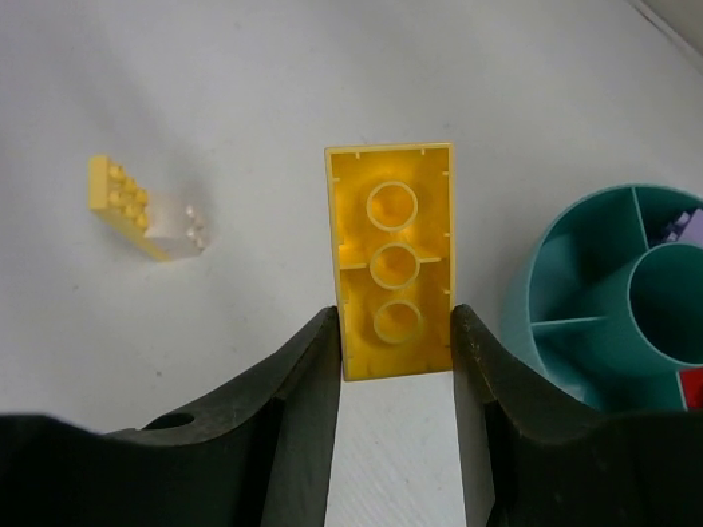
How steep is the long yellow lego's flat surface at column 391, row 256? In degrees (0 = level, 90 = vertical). 31 deg
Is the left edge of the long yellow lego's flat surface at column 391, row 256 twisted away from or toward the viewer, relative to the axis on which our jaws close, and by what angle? Toward the viewer by 8 deg
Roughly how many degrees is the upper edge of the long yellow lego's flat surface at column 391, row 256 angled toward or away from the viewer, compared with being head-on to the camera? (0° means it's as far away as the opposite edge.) Toward the viewer by 13 deg
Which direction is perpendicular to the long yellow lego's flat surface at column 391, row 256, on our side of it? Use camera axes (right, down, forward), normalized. [0.01, 0.25, -0.97]
